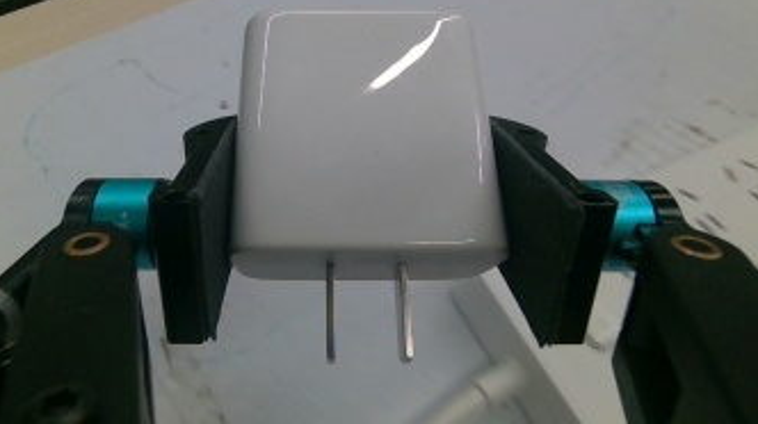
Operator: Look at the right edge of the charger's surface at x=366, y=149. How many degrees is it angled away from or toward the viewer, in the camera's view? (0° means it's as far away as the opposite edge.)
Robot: Away from the viewer by 5°
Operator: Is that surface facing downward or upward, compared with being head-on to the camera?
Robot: Upward
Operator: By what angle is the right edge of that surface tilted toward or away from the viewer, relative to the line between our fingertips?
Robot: 0°
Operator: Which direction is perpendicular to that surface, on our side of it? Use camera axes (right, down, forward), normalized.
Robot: x=0.11, y=-0.30, z=-0.95
